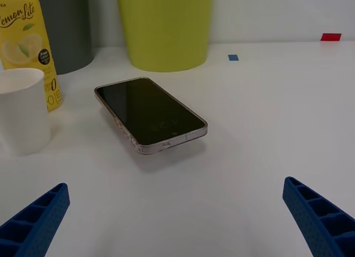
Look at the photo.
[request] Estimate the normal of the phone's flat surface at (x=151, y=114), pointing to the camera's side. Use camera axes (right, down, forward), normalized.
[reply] [-0.03, -0.84, -0.54]
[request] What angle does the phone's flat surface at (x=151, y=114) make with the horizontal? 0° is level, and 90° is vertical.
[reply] 1 deg.
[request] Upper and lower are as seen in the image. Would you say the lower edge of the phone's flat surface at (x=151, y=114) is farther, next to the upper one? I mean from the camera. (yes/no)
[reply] No.
